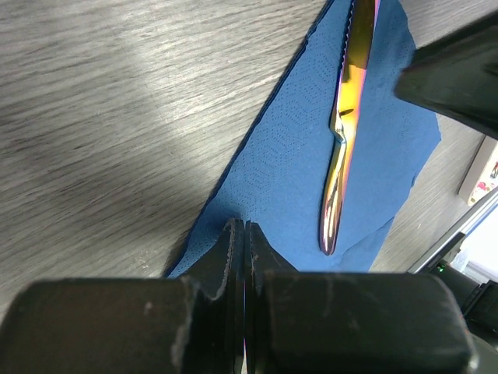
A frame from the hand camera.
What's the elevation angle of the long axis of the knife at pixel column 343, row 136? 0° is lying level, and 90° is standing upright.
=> 1°
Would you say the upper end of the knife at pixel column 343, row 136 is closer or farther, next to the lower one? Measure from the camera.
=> Closer
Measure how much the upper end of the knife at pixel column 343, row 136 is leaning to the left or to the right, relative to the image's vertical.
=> To the right by 8°
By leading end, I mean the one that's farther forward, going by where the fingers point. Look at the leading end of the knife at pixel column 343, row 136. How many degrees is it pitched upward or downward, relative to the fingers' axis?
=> Upward by 74°
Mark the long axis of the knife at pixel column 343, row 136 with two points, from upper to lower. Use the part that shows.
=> column 362, row 0 and column 326, row 254
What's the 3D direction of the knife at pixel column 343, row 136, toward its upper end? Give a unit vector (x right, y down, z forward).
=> (-0.04, -0.83, -0.56)
